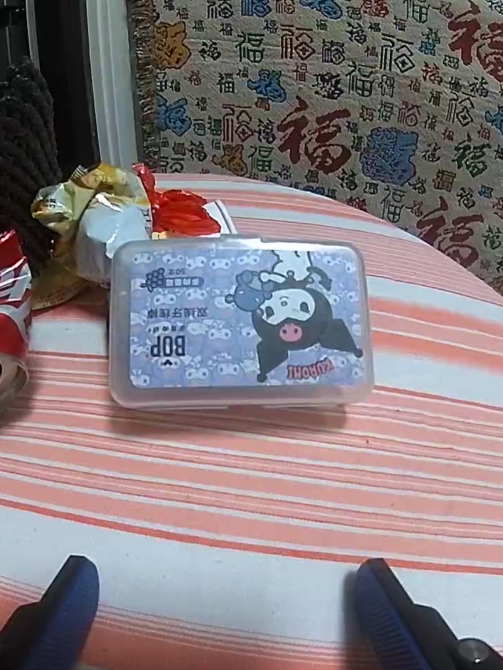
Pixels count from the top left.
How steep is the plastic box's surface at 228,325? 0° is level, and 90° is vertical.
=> 41 degrees.
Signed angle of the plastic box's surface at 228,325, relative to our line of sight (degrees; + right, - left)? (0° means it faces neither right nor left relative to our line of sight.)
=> 1
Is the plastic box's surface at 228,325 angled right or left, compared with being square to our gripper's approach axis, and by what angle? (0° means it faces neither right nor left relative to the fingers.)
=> 0 degrees.
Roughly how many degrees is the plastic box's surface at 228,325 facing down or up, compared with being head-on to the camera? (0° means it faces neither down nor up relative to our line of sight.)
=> Up by 13 degrees.
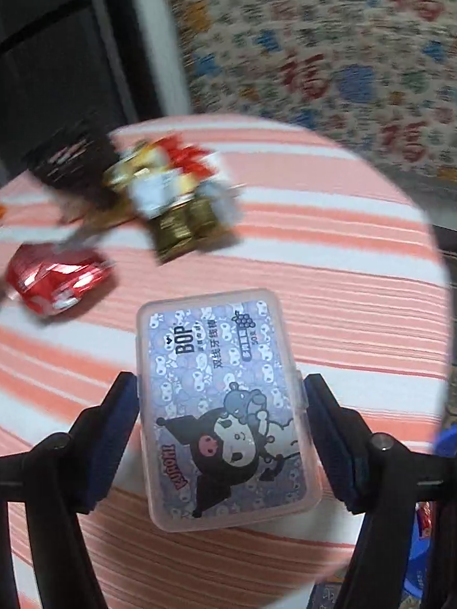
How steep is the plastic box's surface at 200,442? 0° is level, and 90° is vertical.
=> 7 degrees.
